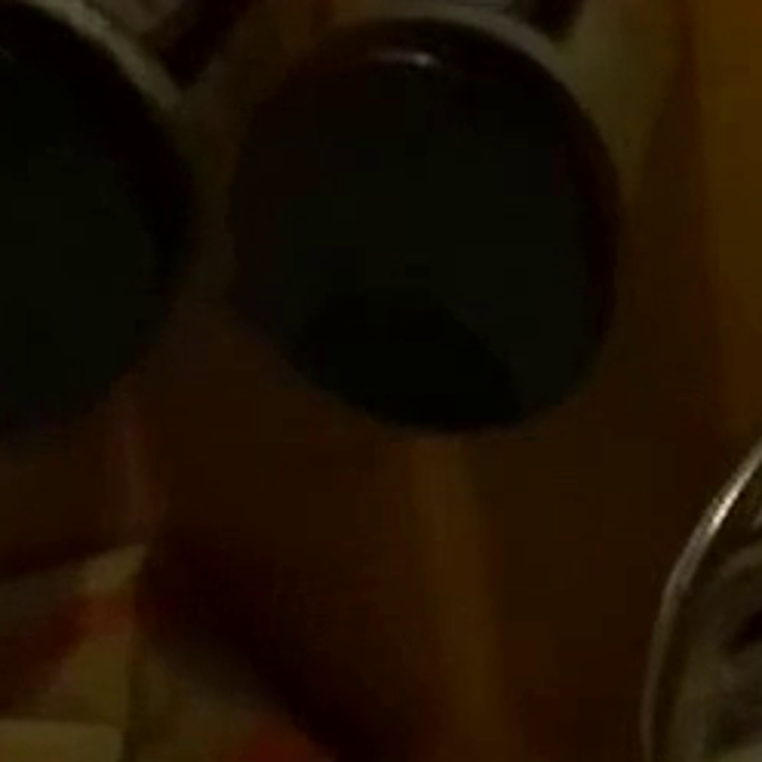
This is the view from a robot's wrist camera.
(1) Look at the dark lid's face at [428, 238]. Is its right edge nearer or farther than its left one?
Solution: nearer
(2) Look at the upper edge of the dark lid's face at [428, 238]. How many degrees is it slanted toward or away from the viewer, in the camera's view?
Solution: 26° toward the viewer
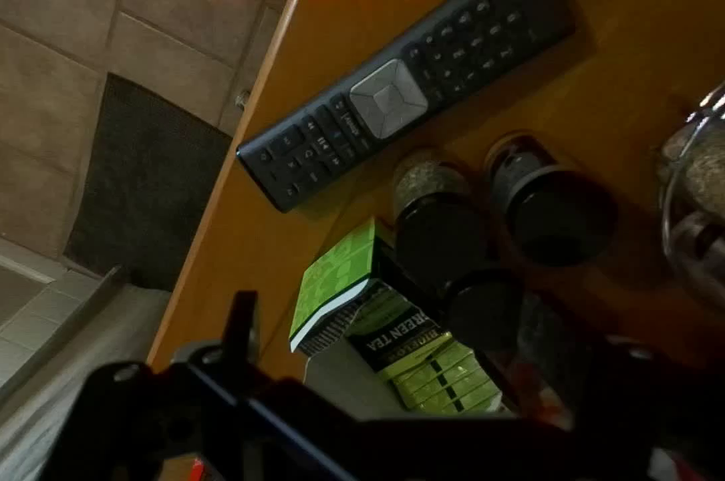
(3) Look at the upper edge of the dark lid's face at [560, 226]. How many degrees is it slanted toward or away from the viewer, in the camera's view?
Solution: 27° toward the viewer
